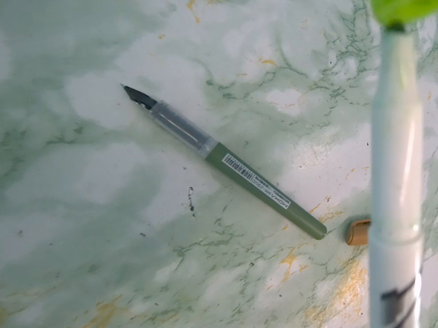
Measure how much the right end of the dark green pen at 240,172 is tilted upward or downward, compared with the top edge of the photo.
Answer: 37° downward.
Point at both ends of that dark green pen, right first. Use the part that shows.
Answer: 325,236 and 124,84
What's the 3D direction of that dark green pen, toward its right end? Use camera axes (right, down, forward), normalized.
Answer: x=0.79, y=0.61, z=-0.03
